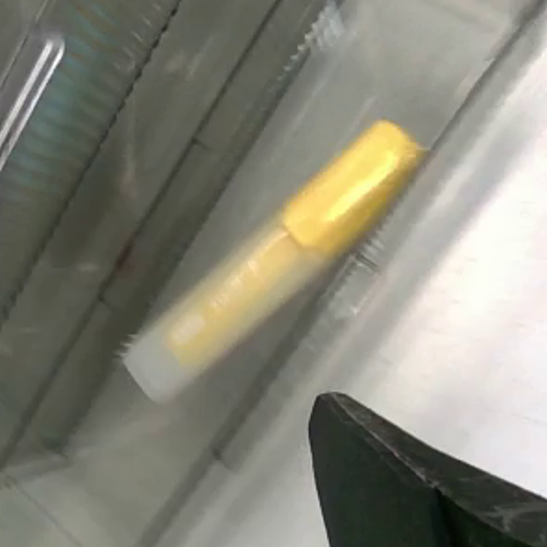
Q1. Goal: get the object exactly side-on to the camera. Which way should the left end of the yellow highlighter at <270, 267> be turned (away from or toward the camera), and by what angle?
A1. turn it toward the camera by 13 degrees

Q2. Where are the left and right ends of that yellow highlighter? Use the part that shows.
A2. <138, 384> and <413, 139>

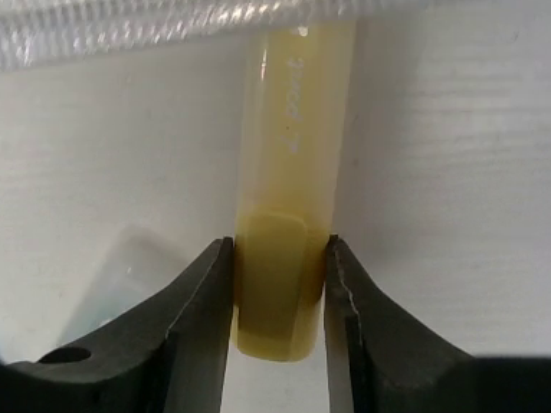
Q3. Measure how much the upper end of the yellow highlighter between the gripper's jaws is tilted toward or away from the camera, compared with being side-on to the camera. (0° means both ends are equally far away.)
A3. toward by 15 degrees

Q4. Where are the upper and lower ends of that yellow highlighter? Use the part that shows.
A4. <300, 17> and <273, 360>

